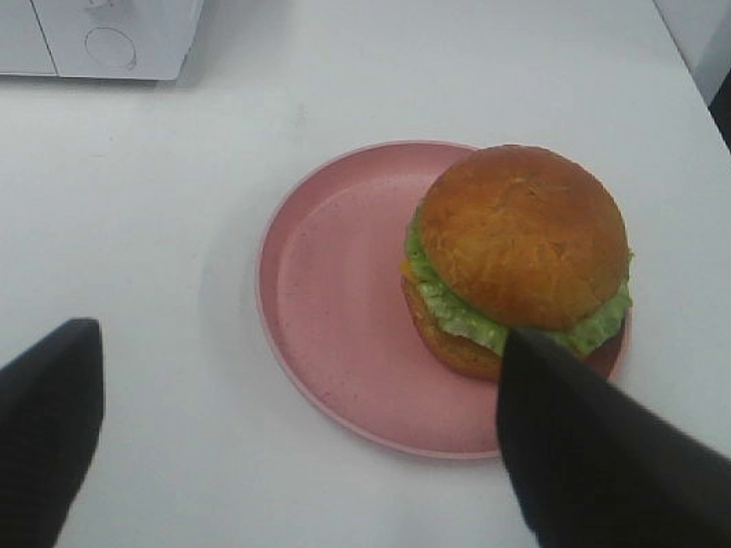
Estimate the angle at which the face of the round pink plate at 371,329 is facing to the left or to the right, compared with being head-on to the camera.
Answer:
to the right by 4 degrees
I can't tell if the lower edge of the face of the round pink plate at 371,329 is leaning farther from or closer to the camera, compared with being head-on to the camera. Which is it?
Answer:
closer to the camera
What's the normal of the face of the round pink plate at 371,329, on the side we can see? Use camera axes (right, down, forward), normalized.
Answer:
(0.05, -0.57, -0.82)
